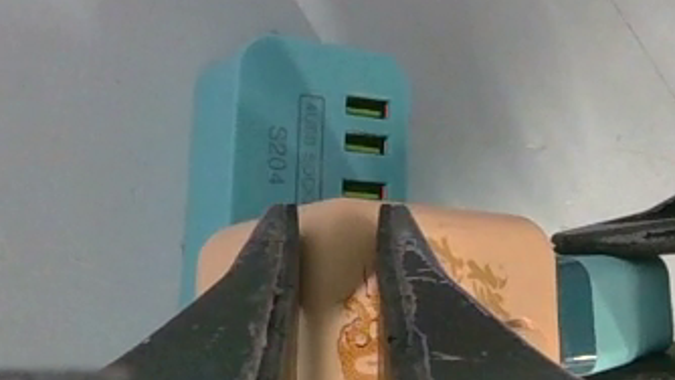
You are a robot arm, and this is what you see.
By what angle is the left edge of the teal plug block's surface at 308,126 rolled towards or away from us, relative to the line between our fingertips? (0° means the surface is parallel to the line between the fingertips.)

28 deg towards

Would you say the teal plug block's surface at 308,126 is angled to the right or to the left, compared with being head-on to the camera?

right

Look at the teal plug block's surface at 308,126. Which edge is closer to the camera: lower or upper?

lower

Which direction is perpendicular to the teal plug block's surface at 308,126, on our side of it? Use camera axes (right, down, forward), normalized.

x=0.46, y=-0.09, z=-0.88

